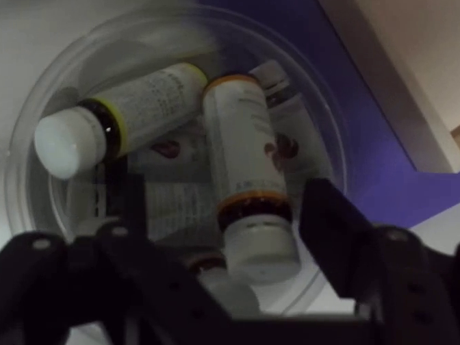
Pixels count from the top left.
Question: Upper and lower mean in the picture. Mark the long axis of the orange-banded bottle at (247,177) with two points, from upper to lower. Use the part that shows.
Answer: (227,75) and (268,283)

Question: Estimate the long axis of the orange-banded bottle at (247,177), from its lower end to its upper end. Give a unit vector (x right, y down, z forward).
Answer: [-0.14, -0.83, 0.55]

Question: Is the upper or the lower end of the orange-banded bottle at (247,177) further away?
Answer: upper

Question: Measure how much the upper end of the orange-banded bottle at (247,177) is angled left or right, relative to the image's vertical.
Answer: left by 11°

